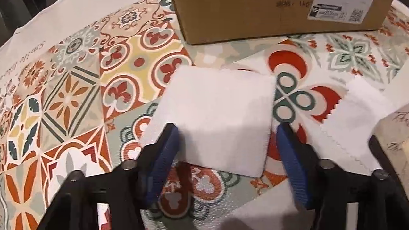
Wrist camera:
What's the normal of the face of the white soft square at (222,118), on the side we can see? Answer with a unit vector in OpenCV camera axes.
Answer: [-0.16, -0.45, -0.88]
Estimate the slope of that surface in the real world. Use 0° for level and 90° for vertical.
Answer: 1°
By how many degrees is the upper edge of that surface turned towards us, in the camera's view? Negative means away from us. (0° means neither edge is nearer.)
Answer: -26
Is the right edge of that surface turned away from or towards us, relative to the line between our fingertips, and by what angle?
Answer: towards by 4°
